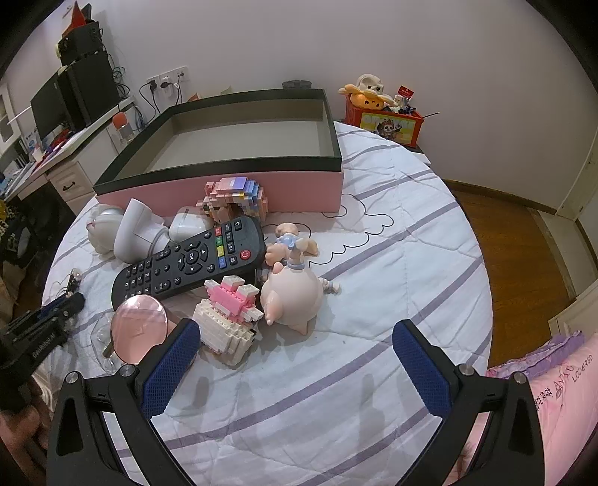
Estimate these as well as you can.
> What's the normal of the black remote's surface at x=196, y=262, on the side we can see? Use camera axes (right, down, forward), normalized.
[-0.16, -0.55, -0.82]
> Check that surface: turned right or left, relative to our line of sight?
Left.
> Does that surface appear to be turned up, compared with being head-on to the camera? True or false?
True.
